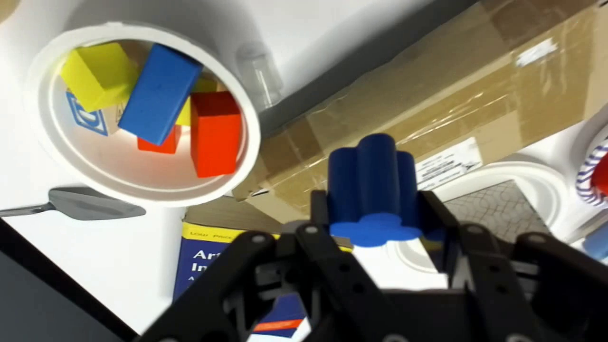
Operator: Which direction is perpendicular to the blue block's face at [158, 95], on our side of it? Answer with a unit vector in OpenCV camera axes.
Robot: (0.04, 0.38, -0.92)
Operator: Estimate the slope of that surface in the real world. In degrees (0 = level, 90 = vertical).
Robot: 20°.
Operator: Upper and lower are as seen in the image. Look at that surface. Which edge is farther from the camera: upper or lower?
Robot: Lower.
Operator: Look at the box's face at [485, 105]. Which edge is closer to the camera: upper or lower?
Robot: Upper.
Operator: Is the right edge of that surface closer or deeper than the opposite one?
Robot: Deeper.
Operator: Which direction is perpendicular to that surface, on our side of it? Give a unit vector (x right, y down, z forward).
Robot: (0.16, 0.76, -0.63)
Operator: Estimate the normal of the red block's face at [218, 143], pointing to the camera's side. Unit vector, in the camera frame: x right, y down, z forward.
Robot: (0.32, 0.71, -0.63)
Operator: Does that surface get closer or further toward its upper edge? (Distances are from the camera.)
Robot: Closer.
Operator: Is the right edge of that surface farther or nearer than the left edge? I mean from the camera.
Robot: Farther.
